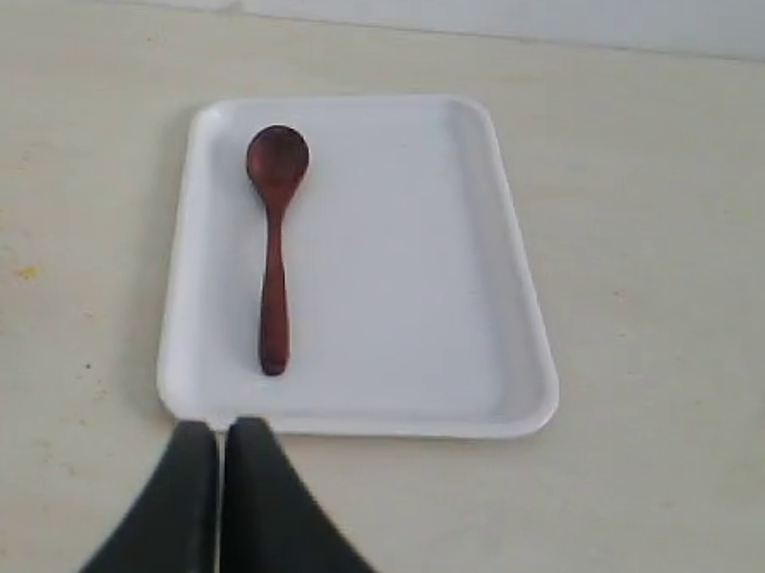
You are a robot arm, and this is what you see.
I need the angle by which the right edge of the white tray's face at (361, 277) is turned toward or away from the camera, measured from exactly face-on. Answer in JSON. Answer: {"direction": "away", "degrees": 5}
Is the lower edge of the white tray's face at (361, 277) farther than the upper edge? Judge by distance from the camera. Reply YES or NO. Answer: NO
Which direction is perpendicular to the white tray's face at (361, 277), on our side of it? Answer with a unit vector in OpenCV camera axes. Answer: x=0.08, y=-0.65, z=-0.76
